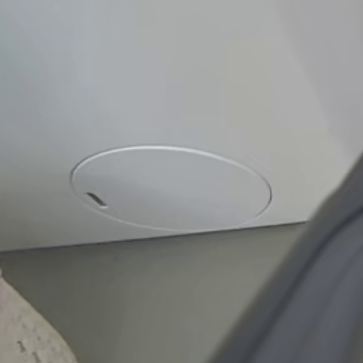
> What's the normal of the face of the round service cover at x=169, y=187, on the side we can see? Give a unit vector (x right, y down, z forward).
(-0.18, 0.88, -0.45)
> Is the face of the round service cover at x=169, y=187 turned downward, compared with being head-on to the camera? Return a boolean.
True
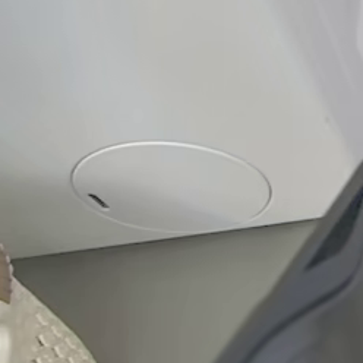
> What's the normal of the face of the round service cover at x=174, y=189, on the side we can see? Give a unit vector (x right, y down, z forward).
(-0.11, 0.87, -0.48)
